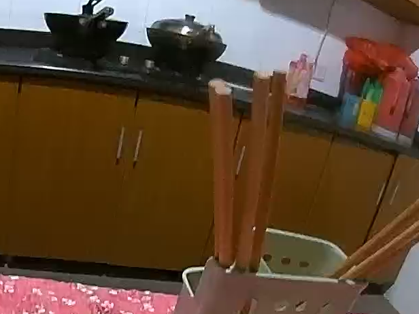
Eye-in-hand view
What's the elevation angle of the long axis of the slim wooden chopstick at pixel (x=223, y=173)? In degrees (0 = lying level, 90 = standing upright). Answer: 63 degrees
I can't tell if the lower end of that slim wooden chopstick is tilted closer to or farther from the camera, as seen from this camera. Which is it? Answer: Farther from the camera
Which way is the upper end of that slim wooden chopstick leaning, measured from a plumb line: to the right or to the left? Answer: To the left
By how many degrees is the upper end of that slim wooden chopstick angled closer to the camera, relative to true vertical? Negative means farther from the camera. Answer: 23
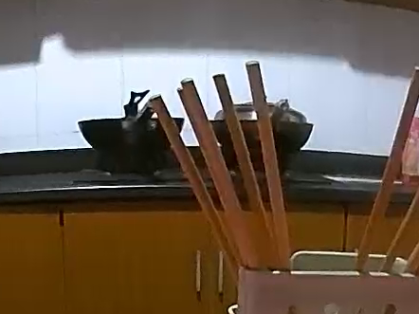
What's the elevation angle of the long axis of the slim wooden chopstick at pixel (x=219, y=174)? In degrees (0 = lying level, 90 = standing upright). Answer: 61 degrees
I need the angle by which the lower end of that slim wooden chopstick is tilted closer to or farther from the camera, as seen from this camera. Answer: Farther from the camera by 23 degrees
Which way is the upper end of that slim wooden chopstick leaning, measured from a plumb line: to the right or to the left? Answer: To the left
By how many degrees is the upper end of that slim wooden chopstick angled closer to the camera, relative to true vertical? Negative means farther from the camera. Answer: 22
